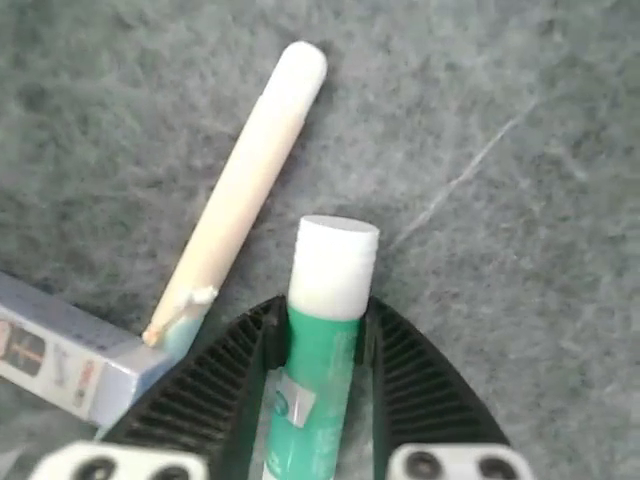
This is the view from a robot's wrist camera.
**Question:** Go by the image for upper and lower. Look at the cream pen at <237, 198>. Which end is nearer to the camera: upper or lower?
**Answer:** Upper.

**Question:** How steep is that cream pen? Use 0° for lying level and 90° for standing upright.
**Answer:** 1°.

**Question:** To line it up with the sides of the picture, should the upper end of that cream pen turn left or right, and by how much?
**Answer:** Turn it left by 27°.

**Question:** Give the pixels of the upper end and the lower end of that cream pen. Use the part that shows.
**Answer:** <314, 45> and <160, 351>

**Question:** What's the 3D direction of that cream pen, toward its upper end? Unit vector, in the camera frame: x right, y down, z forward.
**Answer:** [0.47, -0.87, -0.16]

